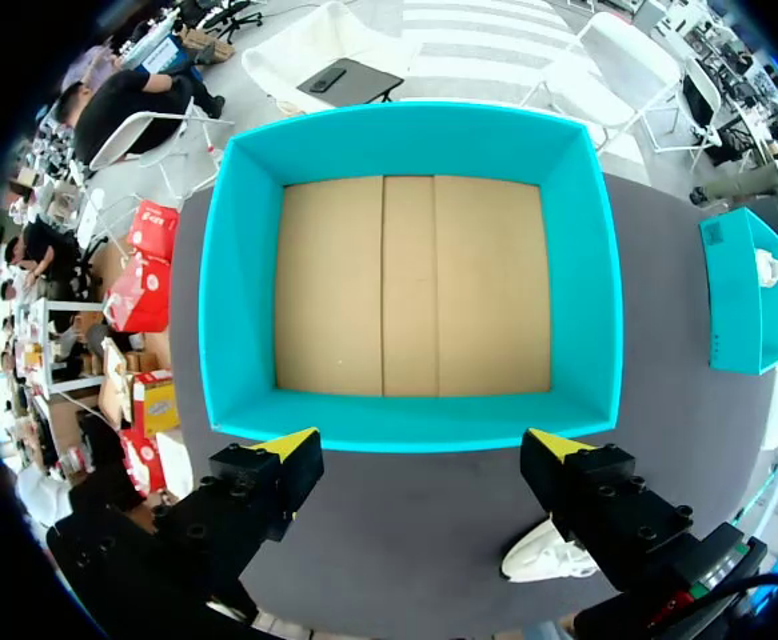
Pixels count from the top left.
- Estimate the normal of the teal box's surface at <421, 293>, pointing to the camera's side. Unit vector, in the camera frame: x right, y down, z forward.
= (-0.11, -0.01, -0.99)
